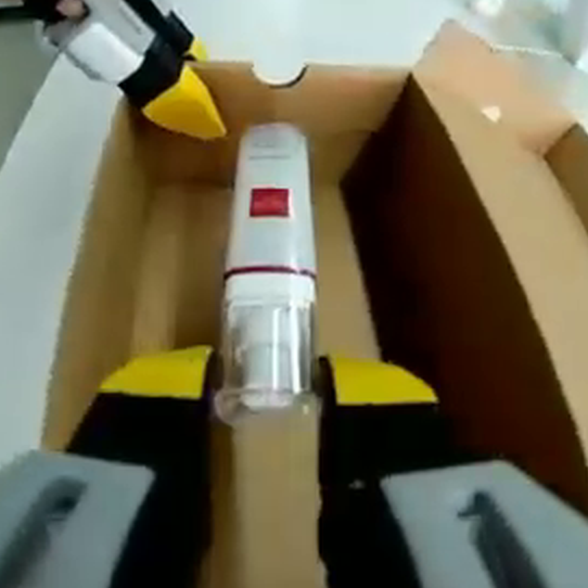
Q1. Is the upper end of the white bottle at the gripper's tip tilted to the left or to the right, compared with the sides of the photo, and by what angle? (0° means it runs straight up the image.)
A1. Right by 1°

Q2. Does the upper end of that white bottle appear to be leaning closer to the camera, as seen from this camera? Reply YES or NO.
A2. NO

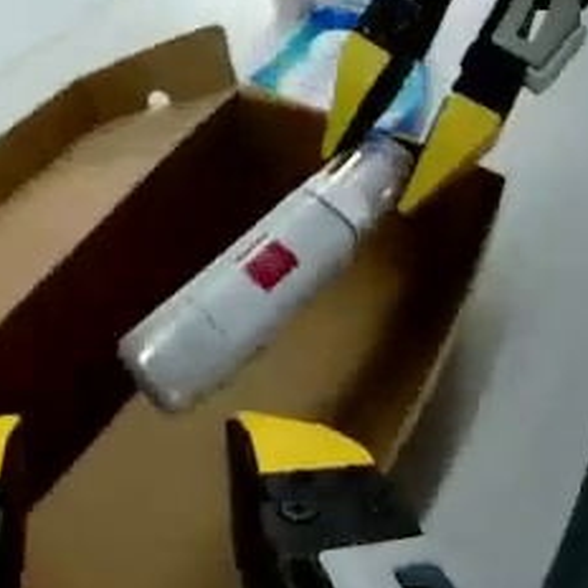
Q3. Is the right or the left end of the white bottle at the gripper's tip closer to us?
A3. Left

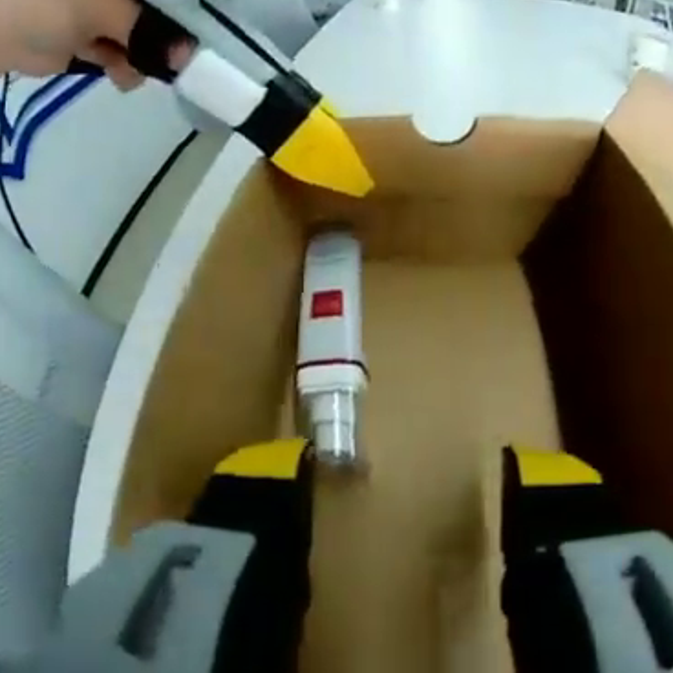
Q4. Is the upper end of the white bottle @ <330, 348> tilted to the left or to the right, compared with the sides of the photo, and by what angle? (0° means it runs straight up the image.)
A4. Right by 1°

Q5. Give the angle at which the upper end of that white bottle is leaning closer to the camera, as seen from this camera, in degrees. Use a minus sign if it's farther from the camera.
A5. -31

